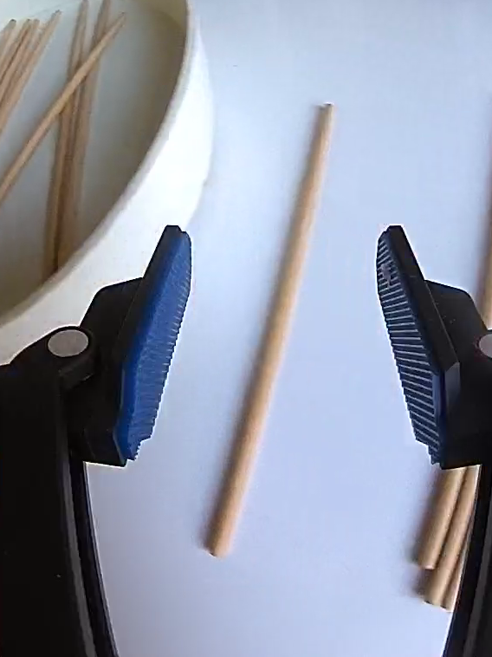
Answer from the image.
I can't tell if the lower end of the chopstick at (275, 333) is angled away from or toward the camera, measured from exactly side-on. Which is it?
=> Toward.
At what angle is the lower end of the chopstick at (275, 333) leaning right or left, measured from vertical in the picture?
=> 14 degrees left.
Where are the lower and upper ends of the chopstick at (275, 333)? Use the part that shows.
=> (216, 556) and (329, 104)
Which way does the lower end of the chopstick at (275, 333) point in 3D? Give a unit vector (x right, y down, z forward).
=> (-0.25, 0.96, -0.15)
